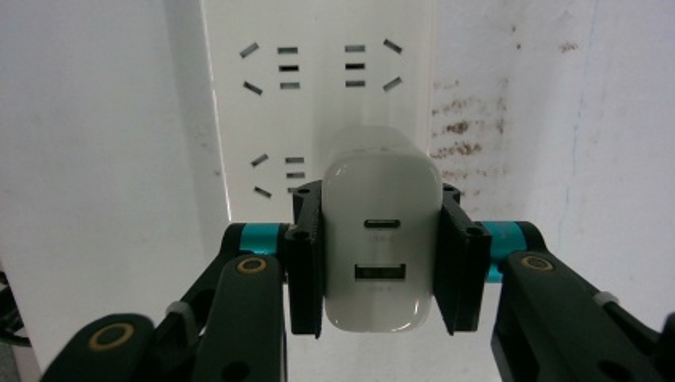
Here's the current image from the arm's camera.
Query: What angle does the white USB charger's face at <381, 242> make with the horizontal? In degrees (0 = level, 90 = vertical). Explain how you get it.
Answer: Normal (right, down, forward): x=-0.01, y=0.26, z=-0.97
Up: x=0.02, y=0.30, z=-0.95
Result: 3 degrees
